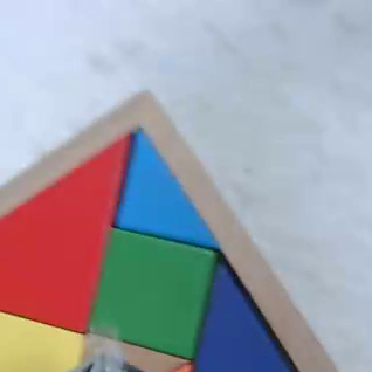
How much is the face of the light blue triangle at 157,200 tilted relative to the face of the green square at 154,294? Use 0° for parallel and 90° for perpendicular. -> 2°
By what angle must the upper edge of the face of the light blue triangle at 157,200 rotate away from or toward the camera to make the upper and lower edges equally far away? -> Turn it 15° toward the camera
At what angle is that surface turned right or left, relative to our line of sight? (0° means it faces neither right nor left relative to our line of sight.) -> 10° left
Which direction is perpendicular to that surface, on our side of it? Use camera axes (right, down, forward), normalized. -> (-0.11, -0.29, -0.95)
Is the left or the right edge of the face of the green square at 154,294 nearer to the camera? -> The right edge
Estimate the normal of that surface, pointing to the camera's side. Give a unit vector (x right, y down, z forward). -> (-0.12, -0.26, -0.96)
